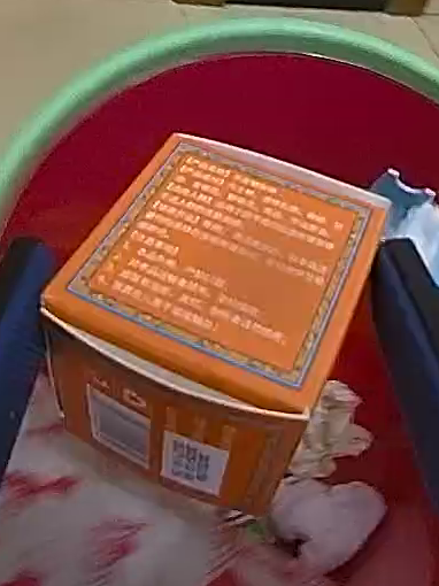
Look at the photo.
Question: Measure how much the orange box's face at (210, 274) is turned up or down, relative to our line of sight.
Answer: Up by 38 degrees

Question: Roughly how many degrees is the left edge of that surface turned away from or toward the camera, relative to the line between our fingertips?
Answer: Toward the camera by 4 degrees

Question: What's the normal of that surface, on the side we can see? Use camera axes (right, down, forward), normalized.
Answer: [0.08, -0.59, -0.80]

